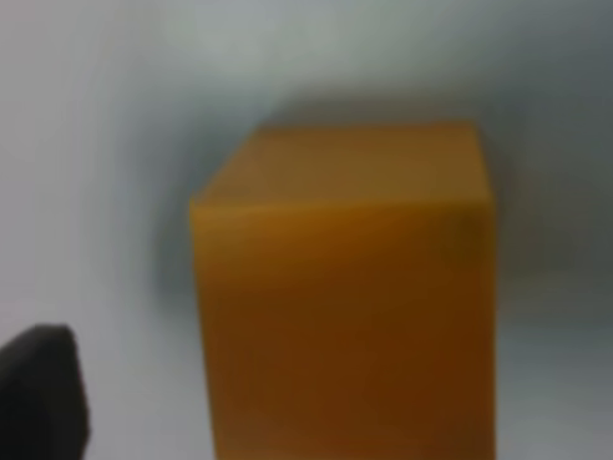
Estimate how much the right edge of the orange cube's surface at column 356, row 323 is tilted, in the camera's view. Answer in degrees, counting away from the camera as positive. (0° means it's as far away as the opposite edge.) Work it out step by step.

Normal (right, down, forward): x=-0.11, y=0.35, z=-0.93
Result: -3

